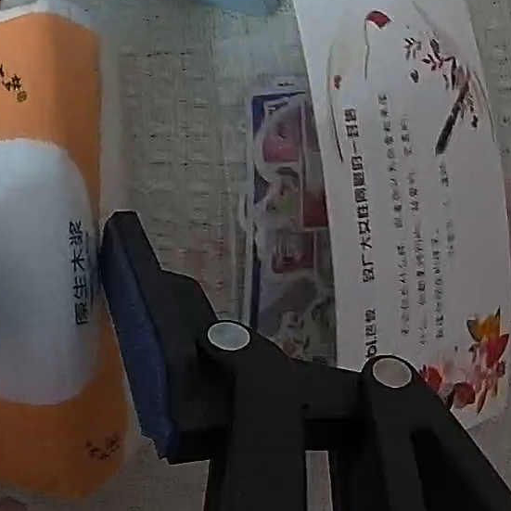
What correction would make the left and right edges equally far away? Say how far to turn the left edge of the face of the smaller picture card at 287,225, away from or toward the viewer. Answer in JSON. {"turn": "toward", "degrees": 5}
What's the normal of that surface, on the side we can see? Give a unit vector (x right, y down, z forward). [-0.14, 0.02, -0.99]
